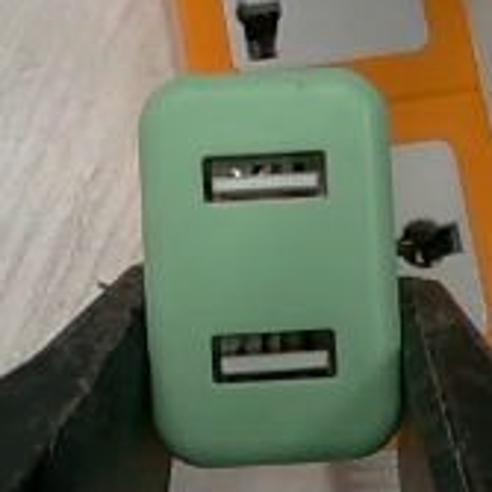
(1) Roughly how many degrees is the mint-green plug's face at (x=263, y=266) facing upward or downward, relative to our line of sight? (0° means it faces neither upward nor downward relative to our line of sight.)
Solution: 1 degree upward
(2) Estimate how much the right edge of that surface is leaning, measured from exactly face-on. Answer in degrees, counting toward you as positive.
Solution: 1
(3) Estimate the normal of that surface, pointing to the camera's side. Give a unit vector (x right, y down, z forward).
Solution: (-0.03, -0.03, -1.00)
